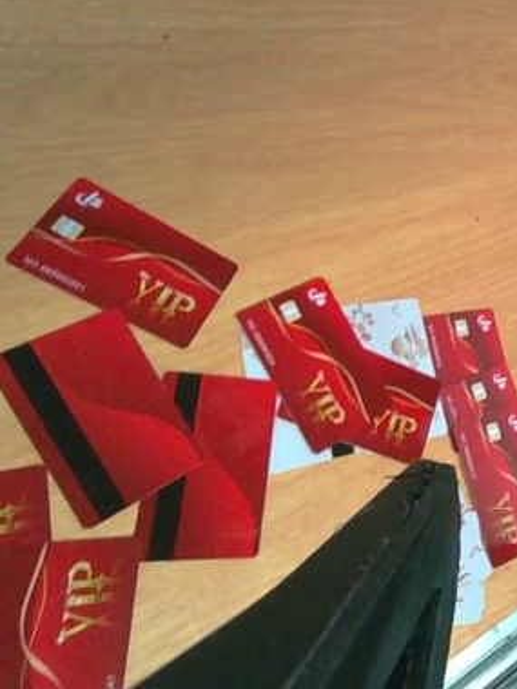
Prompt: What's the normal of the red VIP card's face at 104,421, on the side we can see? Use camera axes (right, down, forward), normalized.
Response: x=0.27, y=-0.24, z=-0.93

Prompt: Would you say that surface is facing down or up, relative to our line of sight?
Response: up

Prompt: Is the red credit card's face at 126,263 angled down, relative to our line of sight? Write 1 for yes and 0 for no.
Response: 0

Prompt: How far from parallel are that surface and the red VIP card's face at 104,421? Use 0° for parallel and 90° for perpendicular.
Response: 0 degrees

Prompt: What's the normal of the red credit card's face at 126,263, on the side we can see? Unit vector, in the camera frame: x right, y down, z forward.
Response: x=0.27, y=-0.24, z=-0.93

